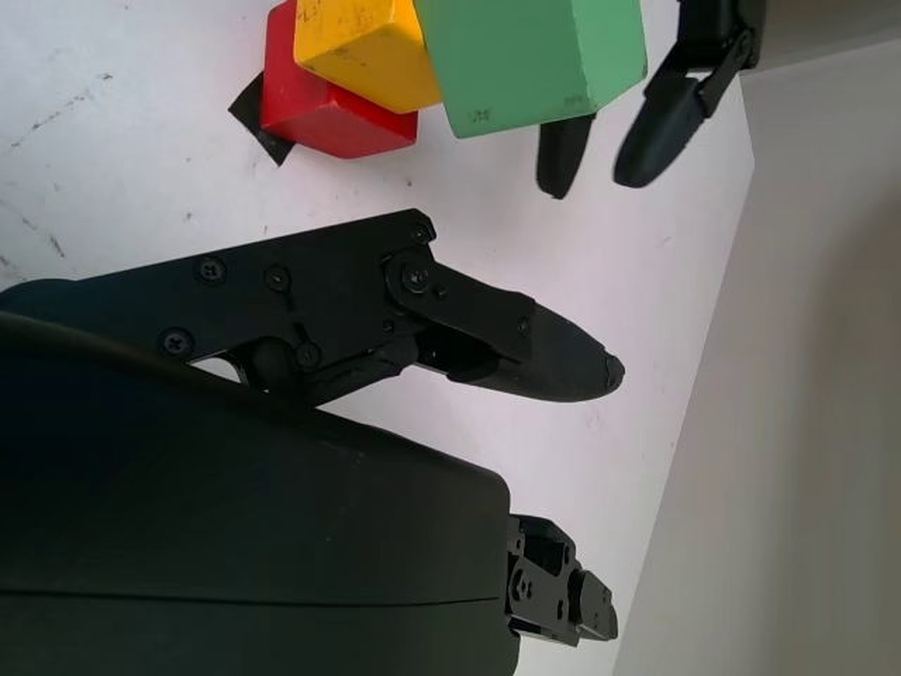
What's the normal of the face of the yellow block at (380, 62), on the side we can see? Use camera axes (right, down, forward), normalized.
[-0.06, 1.00, -0.03]
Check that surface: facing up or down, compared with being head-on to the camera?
down
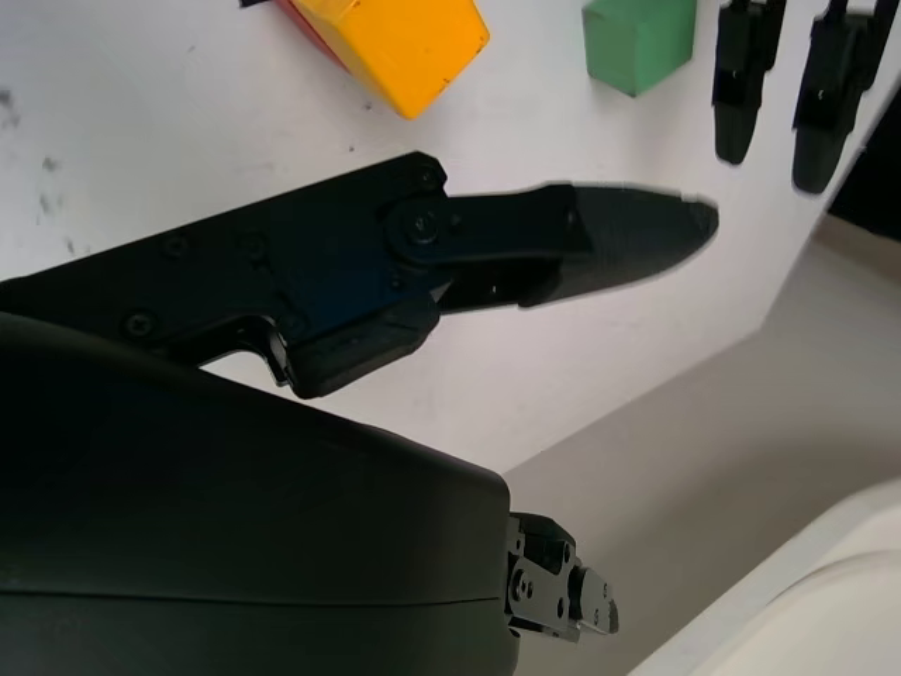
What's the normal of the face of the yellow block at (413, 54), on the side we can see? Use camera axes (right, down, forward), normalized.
[0.47, 0.63, -0.62]
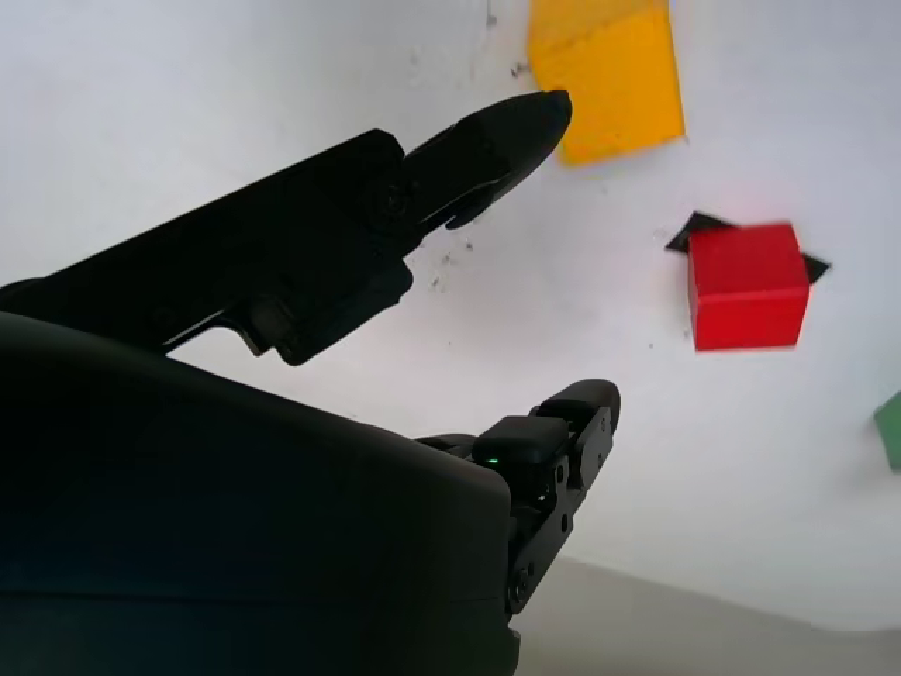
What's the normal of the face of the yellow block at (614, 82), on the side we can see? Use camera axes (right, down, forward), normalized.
[-0.20, 0.74, -0.65]
